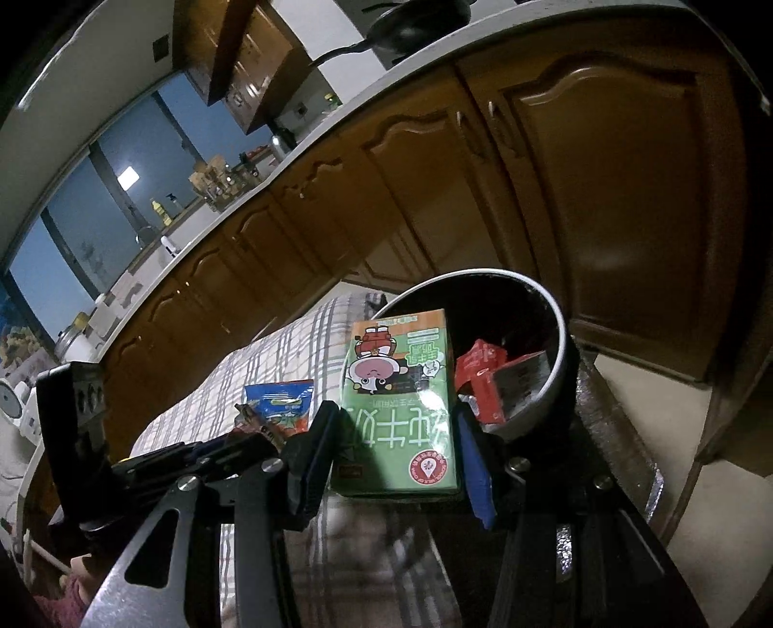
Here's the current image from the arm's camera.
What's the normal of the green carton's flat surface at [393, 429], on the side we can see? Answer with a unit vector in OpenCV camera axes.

[-0.30, -0.60, -0.75]

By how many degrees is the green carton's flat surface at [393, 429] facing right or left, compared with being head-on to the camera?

left by 17°

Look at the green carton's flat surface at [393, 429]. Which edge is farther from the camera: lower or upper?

upper

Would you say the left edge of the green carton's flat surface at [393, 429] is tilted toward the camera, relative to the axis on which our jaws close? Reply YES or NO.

NO

